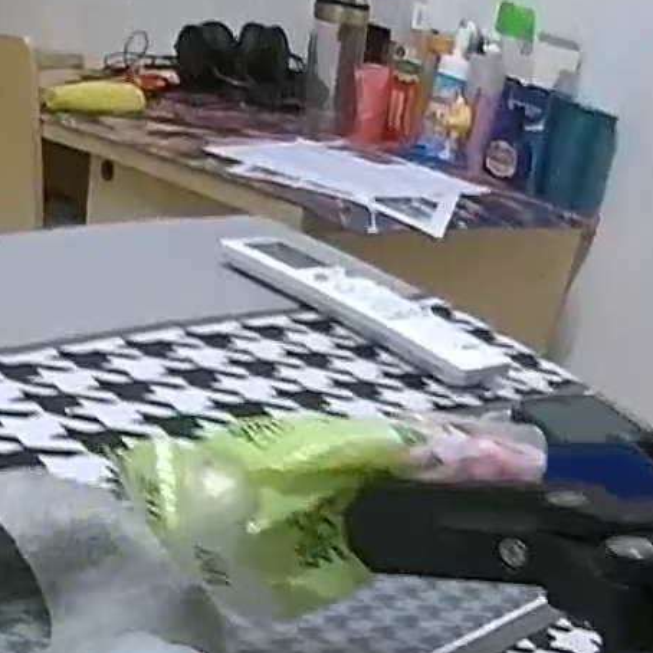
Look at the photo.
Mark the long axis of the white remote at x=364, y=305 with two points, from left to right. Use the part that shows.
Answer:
x=224, y=237 and x=500, y=381
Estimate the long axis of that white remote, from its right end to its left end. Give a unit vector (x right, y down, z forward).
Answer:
[-0.71, -0.38, 0.59]
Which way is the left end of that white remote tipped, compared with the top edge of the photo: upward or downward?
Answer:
upward
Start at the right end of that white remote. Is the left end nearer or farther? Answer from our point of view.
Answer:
farther
